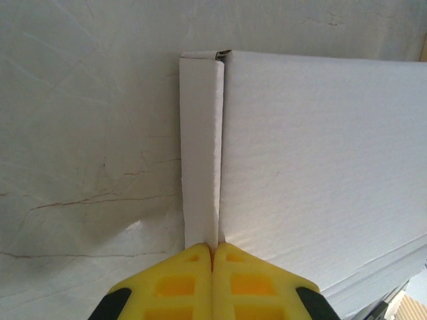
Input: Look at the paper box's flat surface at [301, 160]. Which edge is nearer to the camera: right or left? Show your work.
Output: Normal (right, down, forward): x=0.52, y=0.34, z=-0.79
Result: Left
